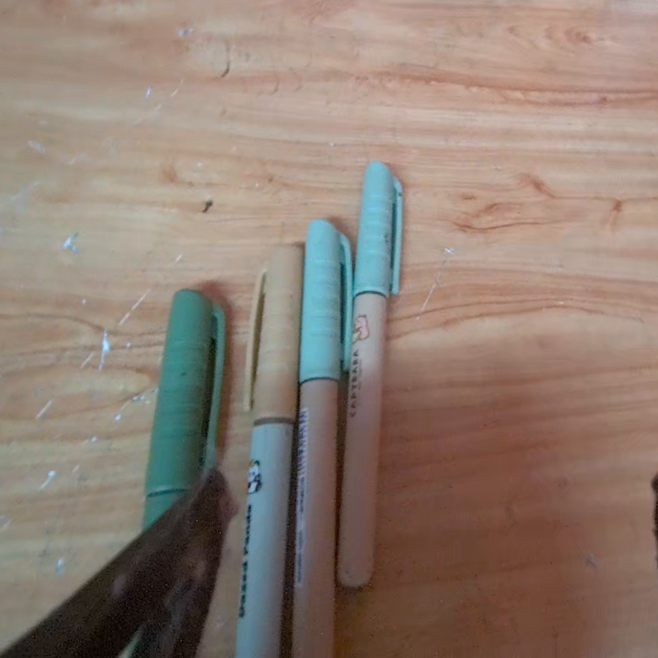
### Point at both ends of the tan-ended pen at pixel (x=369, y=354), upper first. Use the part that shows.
(x=386, y=163) and (x=348, y=587)

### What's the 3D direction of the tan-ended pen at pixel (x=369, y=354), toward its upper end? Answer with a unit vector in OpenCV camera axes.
[0.11, -0.93, 0.35]

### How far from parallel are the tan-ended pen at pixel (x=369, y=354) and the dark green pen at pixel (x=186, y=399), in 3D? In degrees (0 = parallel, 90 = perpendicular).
9°

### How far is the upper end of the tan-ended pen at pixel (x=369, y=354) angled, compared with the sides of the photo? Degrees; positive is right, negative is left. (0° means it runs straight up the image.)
5

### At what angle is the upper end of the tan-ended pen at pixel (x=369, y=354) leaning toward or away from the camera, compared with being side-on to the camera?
21° away from the camera

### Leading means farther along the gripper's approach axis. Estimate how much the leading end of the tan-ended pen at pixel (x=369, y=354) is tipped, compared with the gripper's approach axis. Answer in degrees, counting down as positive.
-32

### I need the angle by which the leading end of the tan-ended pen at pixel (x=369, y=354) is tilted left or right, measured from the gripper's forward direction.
1° right

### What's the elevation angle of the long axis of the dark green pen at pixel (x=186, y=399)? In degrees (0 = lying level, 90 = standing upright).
0°

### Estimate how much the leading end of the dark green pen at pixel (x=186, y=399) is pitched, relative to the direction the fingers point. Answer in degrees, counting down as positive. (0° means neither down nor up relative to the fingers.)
-32

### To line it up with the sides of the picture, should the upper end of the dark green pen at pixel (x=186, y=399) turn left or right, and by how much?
turn it 7° left

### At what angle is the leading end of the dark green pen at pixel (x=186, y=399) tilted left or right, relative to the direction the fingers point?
10° left

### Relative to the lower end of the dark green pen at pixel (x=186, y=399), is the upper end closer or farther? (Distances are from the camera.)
farther

